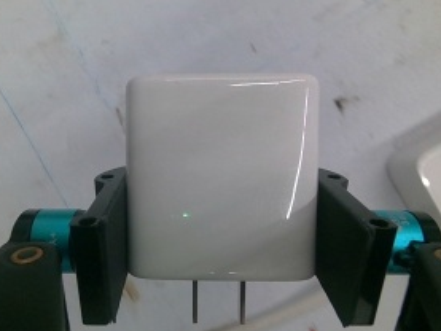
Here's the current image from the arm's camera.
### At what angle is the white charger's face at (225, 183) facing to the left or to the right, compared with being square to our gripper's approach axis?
To the left by 4 deg.

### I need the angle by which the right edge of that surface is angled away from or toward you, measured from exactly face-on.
Away from me by 3 deg.

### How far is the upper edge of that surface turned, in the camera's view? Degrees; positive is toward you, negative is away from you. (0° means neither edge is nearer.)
4

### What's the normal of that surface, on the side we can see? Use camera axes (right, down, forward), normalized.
(0.03, 0.01, -1.00)

